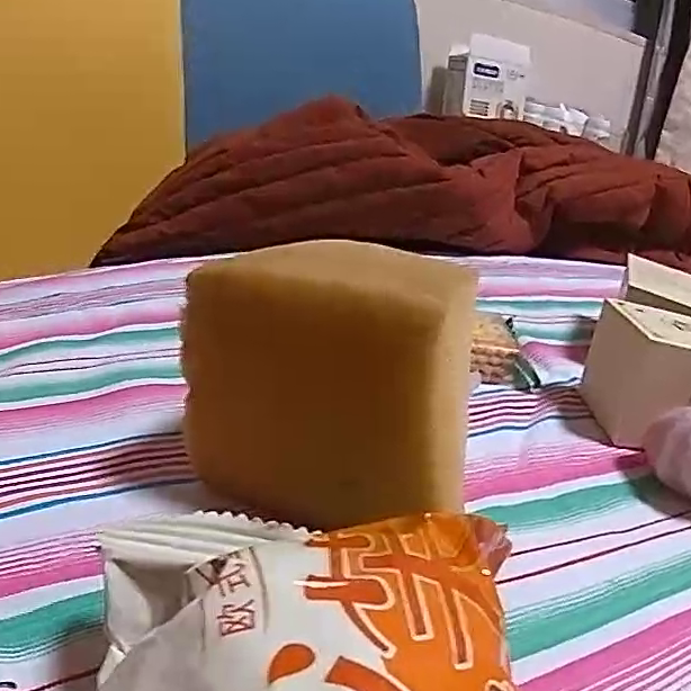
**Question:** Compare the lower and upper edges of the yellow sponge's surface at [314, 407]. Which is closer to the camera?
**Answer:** the upper edge

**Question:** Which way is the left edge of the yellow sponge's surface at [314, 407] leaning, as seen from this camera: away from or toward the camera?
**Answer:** away from the camera

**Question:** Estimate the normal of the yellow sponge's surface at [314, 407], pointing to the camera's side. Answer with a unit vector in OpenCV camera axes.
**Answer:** x=-0.40, y=0.29, z=-0.87

